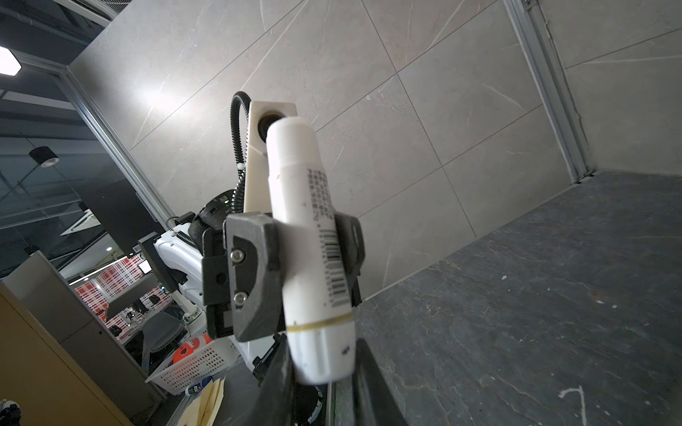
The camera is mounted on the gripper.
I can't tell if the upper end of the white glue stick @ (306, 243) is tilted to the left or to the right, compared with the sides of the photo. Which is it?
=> left
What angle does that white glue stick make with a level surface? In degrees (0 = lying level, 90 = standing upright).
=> 57°
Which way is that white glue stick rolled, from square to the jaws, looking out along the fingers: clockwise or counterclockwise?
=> CCW
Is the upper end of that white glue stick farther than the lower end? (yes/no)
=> yes
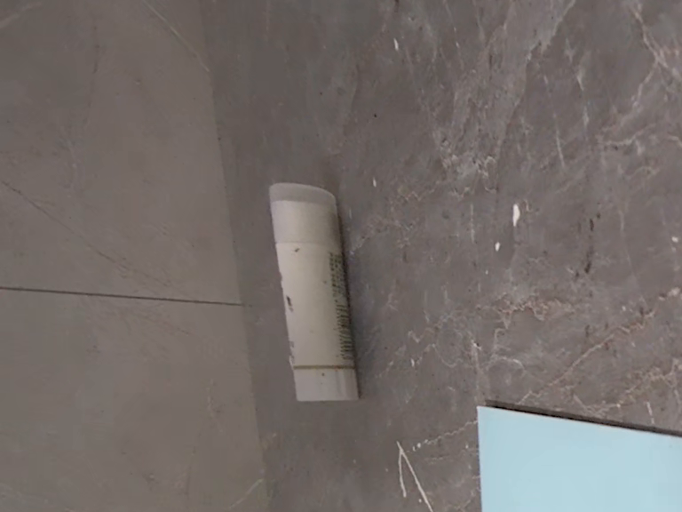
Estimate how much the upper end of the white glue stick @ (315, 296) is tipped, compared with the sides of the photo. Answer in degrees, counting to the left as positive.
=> 7
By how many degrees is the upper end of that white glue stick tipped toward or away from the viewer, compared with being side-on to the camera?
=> away by 7°
